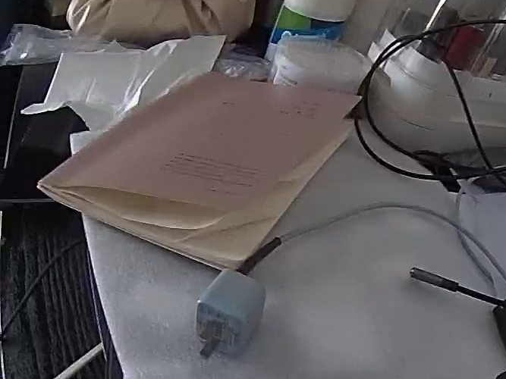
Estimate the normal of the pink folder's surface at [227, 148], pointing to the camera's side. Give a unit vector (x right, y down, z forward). x=0.05, y=-0.89, z=-0.45
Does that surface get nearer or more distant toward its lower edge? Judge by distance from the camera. nearer
